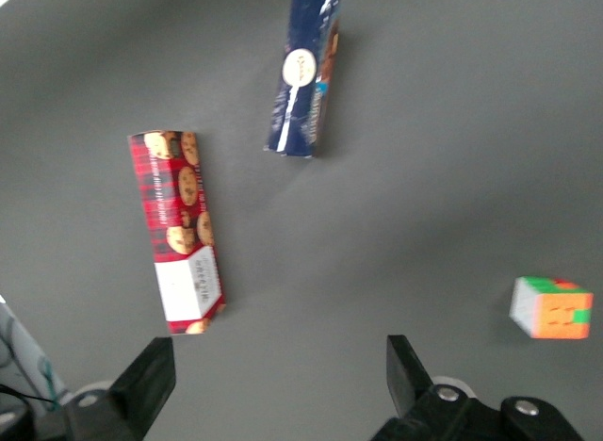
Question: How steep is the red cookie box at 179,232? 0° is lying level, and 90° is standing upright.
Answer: 0°.

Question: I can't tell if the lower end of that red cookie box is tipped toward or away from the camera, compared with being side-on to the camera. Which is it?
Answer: Away.

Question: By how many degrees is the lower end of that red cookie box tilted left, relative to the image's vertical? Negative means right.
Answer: -11

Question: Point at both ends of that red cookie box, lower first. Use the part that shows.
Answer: 199,333 and 159,130

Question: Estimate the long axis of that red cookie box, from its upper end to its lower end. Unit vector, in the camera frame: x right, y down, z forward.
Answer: x=0.14, y=0.98, z=0.16

